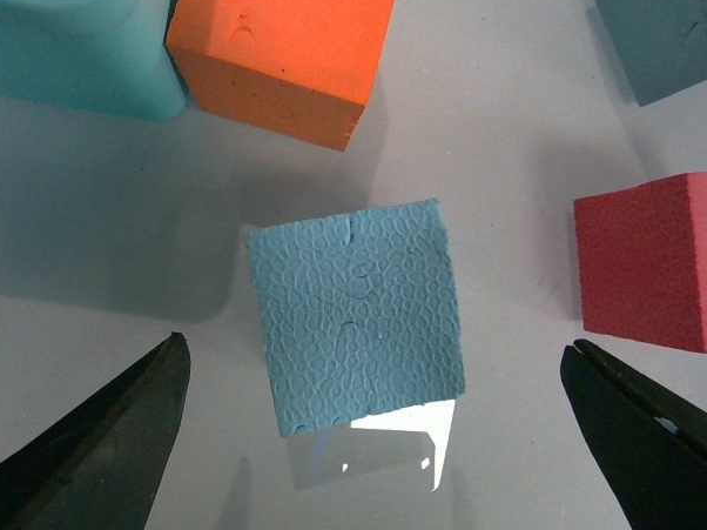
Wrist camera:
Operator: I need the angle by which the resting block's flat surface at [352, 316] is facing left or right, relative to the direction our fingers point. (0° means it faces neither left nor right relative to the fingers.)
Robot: right by 8°
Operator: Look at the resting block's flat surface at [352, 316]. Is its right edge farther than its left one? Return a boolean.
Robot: true
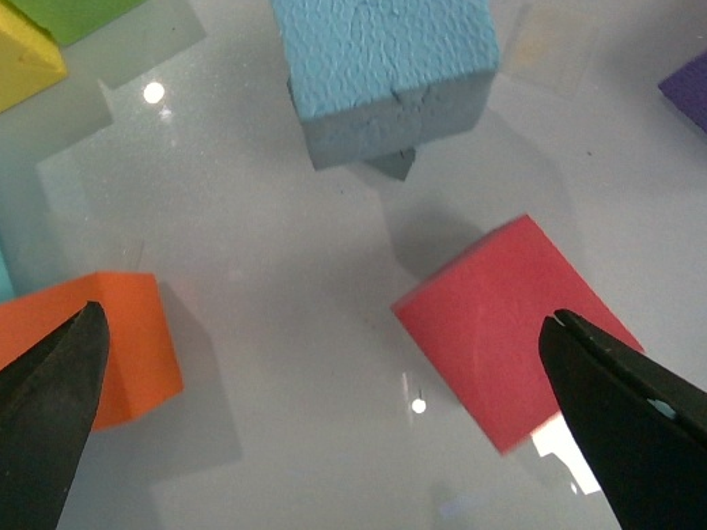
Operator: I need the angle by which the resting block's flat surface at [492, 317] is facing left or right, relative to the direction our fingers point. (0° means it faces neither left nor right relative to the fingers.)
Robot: left by 15°
